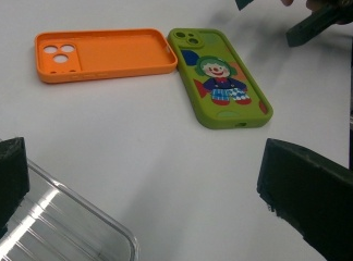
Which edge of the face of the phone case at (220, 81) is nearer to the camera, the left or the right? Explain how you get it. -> Normal (right, down, forward): [0.27, -0.58, -0.77]
Result: The left edge.
